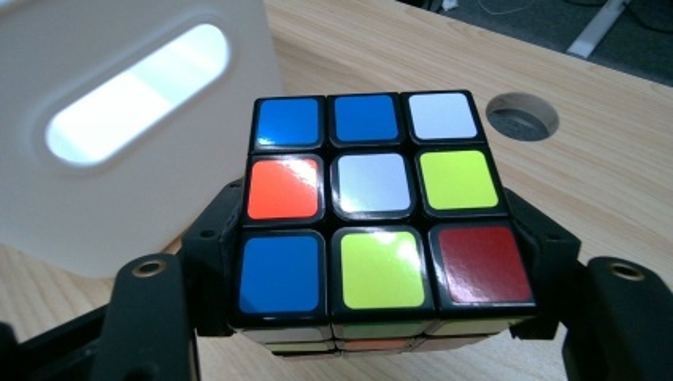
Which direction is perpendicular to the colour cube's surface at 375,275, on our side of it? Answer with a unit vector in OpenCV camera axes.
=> x=-0.01, y=-0.52, z=-0.85
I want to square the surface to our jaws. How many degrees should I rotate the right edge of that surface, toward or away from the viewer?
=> Turn it away from the viewer by 1 degree.
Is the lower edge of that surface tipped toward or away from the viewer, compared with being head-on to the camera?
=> Toward the viewer.
